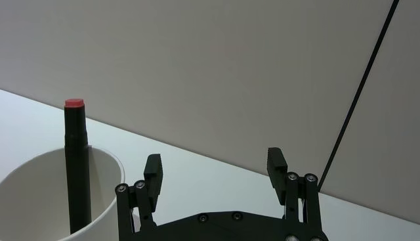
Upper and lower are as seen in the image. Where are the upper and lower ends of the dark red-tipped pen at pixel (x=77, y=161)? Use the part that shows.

(x=74, y=98) and (x=80, y=230)

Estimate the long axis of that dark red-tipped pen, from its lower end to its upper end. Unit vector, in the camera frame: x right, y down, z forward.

x=0.02, y=-0.97, z=-0.26

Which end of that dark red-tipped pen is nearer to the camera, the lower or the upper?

the upper end

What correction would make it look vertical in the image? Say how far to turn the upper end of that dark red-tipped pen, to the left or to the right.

turn it 3 degrees to the right

